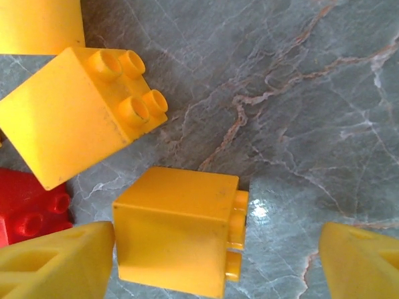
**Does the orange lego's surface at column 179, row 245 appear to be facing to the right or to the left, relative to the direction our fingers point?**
to the left

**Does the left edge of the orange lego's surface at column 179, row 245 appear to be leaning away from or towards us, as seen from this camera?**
away from us

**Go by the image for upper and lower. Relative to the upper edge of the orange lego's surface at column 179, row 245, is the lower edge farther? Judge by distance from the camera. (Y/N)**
Y

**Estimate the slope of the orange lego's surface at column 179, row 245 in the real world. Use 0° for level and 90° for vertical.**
2°

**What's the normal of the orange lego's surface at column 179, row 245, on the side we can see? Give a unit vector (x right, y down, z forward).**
x=-0.22, y=0.35, z=-0.91

